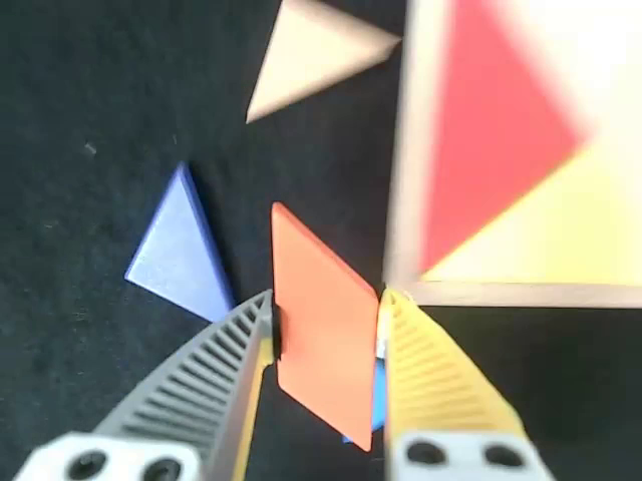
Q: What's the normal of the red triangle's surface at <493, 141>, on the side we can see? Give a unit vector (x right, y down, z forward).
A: (0.08, 0.42, -0.91)
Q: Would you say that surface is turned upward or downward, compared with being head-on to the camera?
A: Down.
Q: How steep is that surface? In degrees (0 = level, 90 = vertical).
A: 4 degrees.
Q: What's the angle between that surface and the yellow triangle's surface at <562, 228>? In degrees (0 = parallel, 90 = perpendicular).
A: 2 degrees.
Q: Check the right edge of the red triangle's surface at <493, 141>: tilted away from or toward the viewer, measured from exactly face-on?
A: Away.
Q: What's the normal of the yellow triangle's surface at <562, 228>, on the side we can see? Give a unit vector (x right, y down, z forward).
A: (0.05, 0.41, -0.91)
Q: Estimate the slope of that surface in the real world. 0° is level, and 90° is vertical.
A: 2 degrees.
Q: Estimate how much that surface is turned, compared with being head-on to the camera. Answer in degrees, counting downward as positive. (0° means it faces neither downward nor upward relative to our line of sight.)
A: 26
